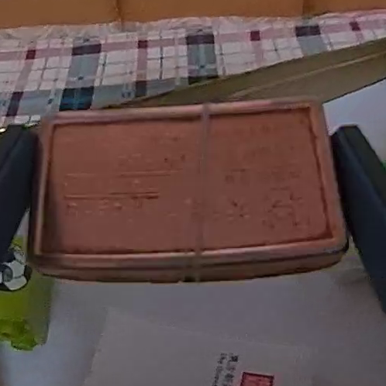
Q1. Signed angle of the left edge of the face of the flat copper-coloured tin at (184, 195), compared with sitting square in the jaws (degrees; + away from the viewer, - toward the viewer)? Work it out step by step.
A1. Normal (right, down, forward): (-0.07, -0.31, -0.95)
Line between the fingertips: (1.00, 0.00, 0.04)
Result: 6

